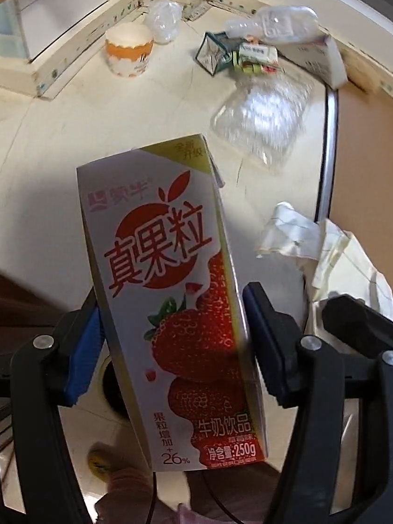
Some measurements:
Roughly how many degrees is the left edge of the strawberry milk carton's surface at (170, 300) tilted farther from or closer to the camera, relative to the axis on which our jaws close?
7 degrees farther
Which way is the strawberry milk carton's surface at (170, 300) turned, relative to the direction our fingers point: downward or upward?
up
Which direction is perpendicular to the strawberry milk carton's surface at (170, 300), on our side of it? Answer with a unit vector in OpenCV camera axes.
[-0.05, -0.02, -1.00]
